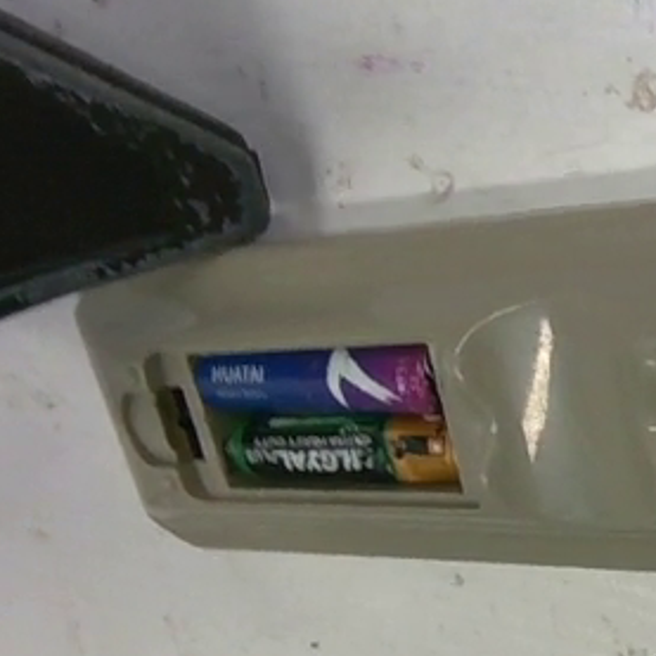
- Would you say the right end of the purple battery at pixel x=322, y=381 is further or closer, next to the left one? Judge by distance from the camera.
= Closer.
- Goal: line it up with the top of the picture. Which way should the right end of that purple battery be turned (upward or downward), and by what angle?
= Turn it downward by 2°.
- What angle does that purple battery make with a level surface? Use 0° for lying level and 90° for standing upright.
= 1°.
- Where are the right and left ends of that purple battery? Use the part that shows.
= x=437, y=377 and x=197, y=385
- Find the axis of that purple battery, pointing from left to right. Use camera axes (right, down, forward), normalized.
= [0.71, -0.06, -0.70]
